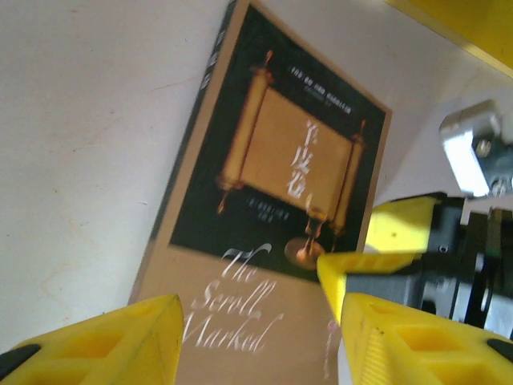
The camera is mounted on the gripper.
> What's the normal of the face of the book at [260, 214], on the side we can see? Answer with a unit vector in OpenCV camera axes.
(0.57, -0.02, -0.82)
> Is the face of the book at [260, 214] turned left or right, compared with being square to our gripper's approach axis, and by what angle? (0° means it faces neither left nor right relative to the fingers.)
Right by 39 deg.
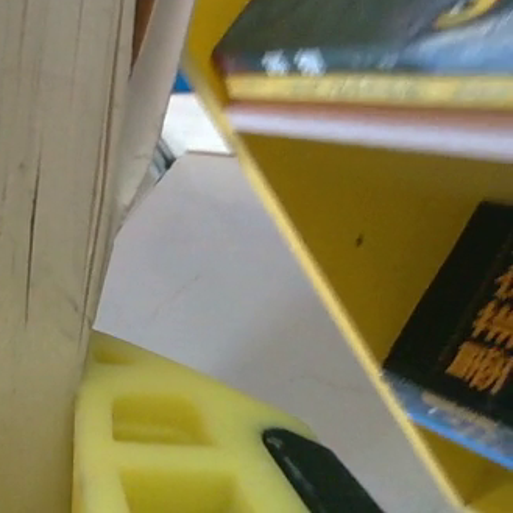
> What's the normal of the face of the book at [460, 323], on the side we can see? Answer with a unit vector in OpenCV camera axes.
(-0.41, -0.57, -0.71)
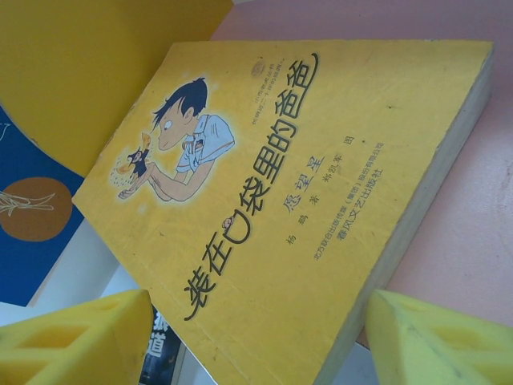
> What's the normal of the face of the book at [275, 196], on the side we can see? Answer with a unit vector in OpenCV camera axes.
(-0.56, -0.37, -0.74)
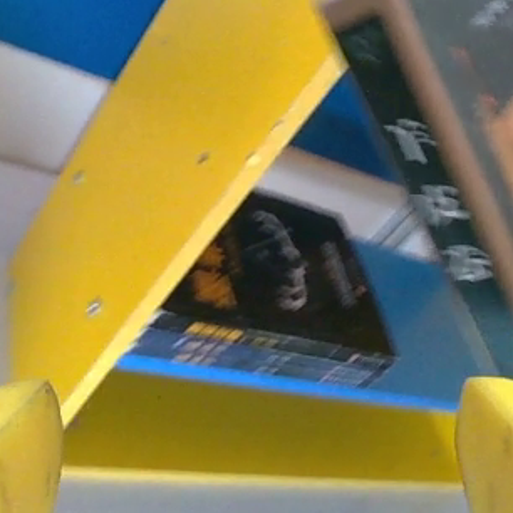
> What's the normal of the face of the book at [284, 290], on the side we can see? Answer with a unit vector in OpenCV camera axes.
(0.57, -0.60, -0.56)
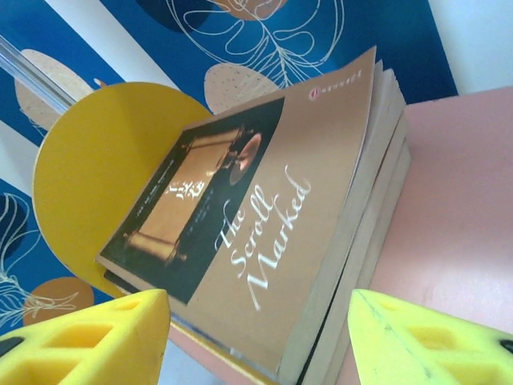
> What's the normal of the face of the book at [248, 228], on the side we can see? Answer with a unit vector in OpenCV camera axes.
(-0.63, -0.53, -0.57)
